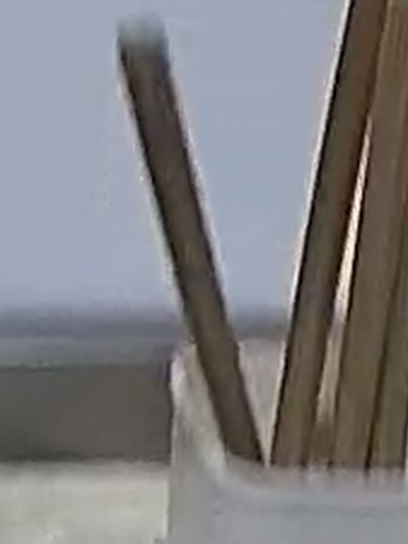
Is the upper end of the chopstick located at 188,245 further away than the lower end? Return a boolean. false
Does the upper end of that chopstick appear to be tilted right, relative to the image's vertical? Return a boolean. false
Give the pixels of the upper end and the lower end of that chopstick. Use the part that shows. 135,23 and 244,468
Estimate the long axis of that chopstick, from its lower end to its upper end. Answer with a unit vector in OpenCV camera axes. (-0.19, -0.75, -0.64)
